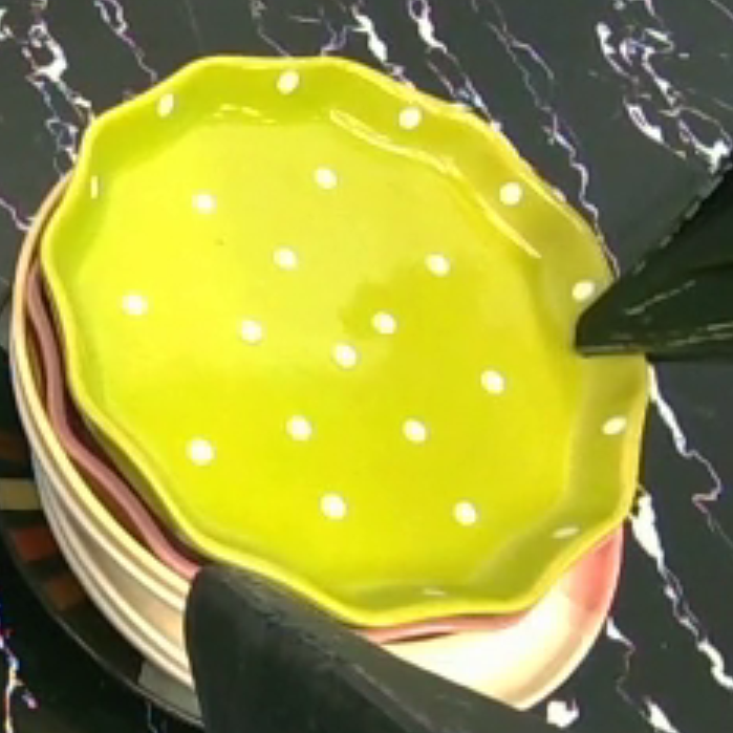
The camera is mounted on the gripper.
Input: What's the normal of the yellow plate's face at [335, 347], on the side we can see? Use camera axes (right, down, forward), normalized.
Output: (0.48, -0.40, -0.78)
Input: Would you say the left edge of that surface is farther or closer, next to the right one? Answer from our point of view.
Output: closer
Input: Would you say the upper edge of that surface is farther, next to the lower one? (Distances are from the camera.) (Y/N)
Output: Y
